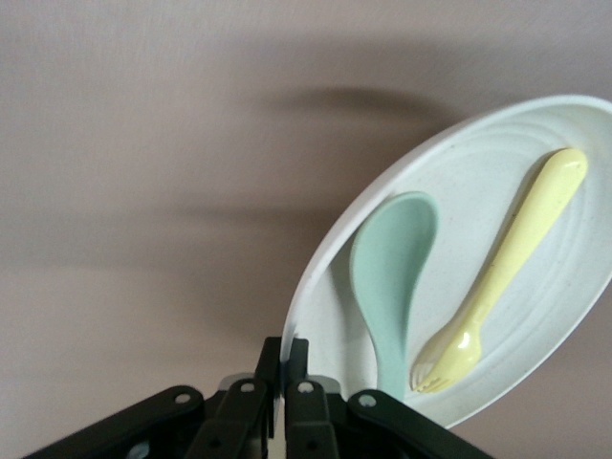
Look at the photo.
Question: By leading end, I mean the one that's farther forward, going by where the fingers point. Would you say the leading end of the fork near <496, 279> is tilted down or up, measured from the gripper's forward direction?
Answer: down

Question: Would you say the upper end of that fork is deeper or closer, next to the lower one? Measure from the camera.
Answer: closer

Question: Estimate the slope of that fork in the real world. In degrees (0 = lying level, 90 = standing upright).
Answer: 4°

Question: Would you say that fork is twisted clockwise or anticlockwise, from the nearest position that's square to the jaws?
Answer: clockwise

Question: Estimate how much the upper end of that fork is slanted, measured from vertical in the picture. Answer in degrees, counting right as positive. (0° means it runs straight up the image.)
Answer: 32

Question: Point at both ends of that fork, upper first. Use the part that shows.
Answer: <576, 149> and <423, 396>

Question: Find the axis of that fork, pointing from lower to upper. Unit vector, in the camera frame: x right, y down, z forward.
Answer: (0.32, -0.87, -0.36)

